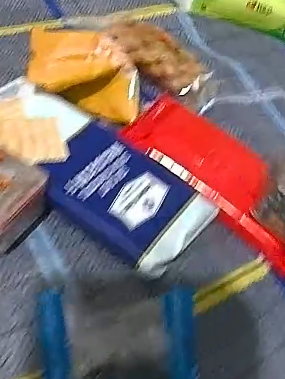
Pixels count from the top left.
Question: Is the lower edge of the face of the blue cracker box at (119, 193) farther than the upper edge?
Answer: no

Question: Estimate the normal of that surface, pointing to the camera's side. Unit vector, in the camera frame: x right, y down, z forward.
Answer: x=0.30, y=-0.62, z=-0.73

